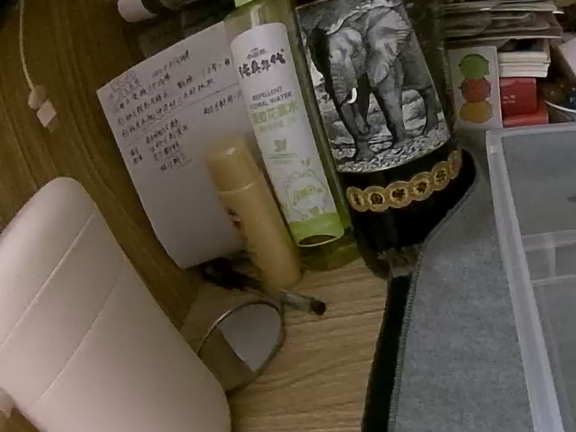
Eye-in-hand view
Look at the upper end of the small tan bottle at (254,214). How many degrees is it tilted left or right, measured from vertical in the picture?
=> 26° left
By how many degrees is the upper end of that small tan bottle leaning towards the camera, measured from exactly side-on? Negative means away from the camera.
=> 22
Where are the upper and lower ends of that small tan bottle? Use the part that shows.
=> (222,142) and (292,285)
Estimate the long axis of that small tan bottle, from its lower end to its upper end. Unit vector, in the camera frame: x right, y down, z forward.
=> (-0.43, -0.81, -0.40)
